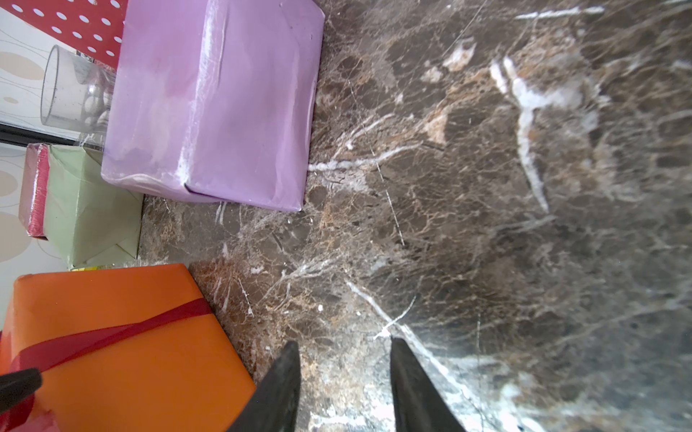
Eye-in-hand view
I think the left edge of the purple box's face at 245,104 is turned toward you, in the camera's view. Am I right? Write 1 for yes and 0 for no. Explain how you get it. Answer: Normal (right, down, forward): x=0.80, y=0.14, z=-0.59
Result: 1
